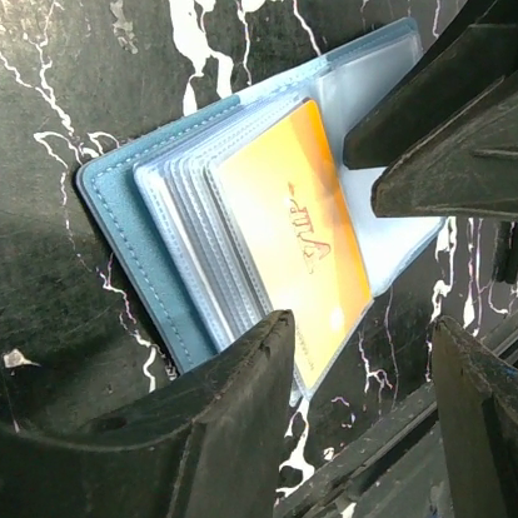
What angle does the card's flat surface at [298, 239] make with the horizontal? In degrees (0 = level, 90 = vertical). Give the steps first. Normal (right, down, forward): x=0.73, y=0.06, z=-0.69
Up: x=0.66, y=0.14, z=-0.73
Result: 7°
